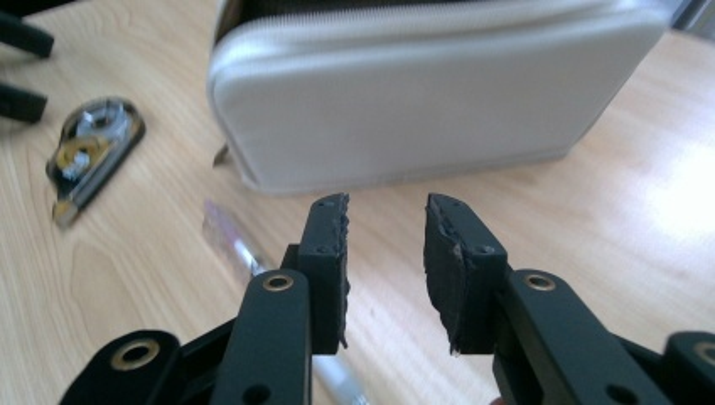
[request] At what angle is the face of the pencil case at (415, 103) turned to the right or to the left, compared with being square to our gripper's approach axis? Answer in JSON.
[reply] {"direction": "right", "degrees": 12}
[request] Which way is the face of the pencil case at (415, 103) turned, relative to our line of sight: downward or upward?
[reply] down
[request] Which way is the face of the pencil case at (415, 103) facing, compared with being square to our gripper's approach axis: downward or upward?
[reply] down
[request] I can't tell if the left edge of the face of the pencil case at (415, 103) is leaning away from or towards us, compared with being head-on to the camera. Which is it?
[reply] towards
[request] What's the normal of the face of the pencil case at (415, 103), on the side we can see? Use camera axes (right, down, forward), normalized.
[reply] [0.16, 0.86, -0.49]
